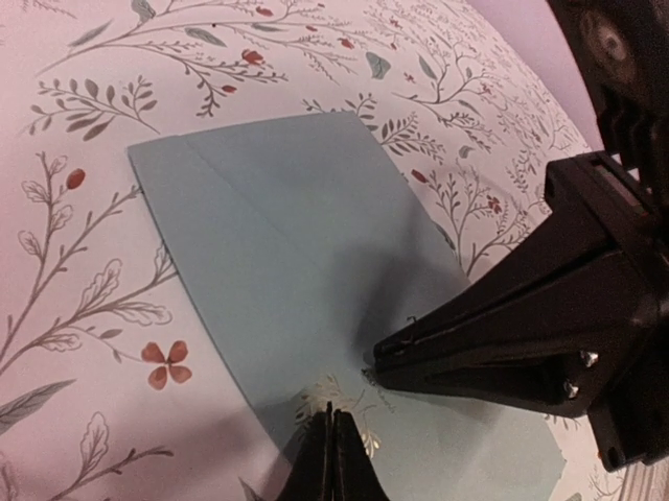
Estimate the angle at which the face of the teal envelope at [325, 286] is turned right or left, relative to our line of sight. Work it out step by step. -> Normal (right, down, forward): (0.46, -0.41, -0.79)
Result: right by 28°
